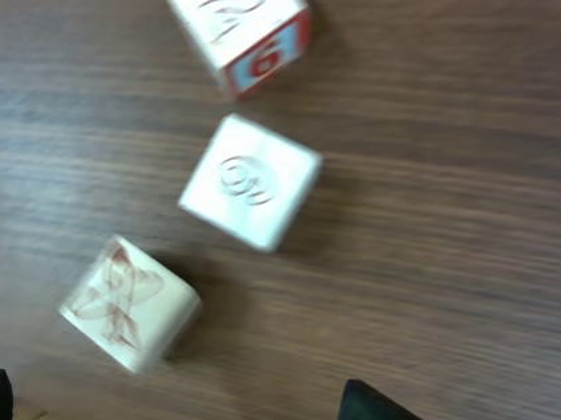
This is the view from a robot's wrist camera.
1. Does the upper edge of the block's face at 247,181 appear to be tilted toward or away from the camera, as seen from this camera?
away
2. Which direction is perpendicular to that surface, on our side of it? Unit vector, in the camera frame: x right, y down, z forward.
(-0.03, -0.09, -1.00)
